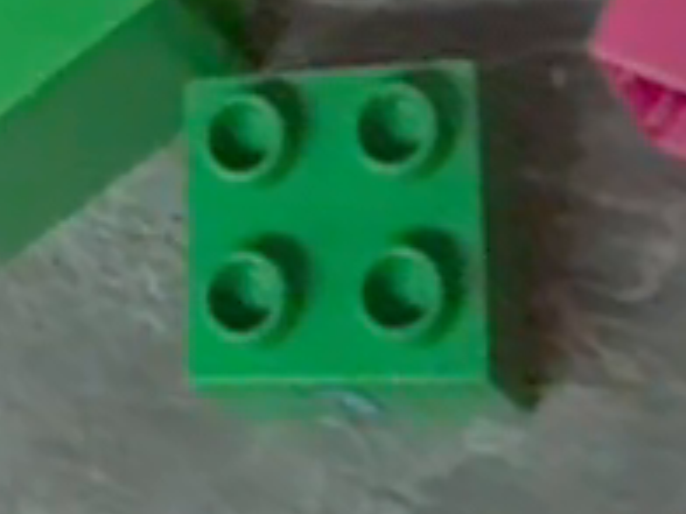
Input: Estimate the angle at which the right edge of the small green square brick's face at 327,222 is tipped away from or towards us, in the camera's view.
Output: 16 degrees towards us
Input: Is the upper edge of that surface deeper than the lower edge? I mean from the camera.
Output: yes
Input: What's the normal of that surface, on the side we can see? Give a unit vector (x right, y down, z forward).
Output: [-0.26, -0.23, -0.94]
